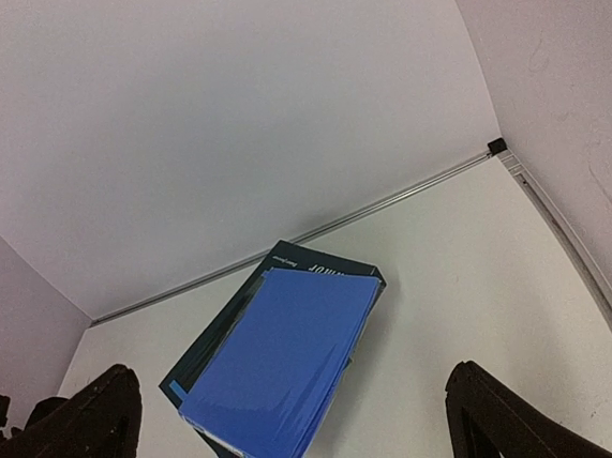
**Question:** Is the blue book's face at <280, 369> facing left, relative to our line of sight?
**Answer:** Yes

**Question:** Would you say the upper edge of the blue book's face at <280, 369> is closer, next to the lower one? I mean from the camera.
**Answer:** No

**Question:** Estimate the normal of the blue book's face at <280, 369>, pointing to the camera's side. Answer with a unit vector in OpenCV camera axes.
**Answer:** [-0.43, -0.71, -0.57]

